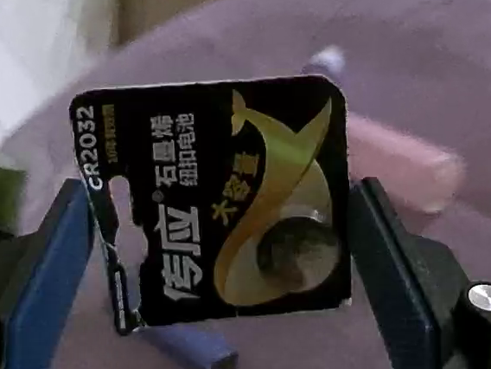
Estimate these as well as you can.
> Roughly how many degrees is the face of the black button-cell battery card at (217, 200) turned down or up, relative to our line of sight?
14° down.
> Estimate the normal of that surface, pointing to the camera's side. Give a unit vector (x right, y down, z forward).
x=0.00, y=0.22, z=-0.98
